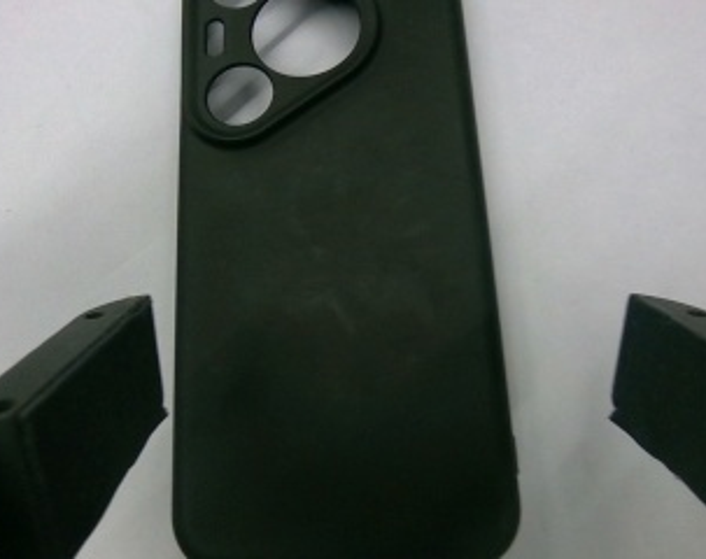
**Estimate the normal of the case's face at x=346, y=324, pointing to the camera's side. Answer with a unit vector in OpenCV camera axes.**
[-0.09, -0.20, -0.98]

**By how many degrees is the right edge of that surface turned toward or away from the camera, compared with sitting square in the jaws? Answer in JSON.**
{"direction": "toward", "degrees": 6}

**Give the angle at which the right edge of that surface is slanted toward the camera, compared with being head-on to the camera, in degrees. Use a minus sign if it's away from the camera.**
6

